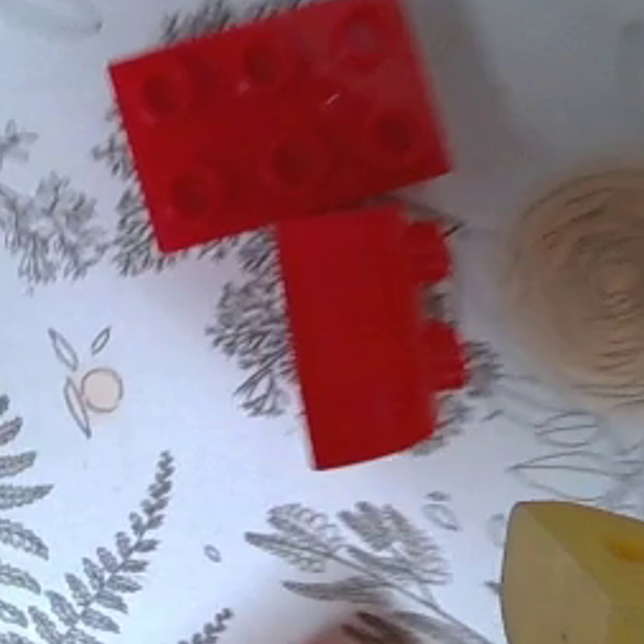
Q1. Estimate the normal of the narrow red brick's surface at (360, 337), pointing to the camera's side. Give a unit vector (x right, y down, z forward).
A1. [0.01, 0.06, -1.00]

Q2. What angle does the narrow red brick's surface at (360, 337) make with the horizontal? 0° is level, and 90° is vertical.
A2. 3°.

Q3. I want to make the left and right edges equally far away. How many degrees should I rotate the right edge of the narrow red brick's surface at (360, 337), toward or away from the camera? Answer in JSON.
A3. {"turn": "toward", "degrees": 3}

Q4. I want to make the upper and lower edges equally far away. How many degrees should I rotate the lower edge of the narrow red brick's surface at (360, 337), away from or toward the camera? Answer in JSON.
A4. {"turn": "toward", "degrees": 4}

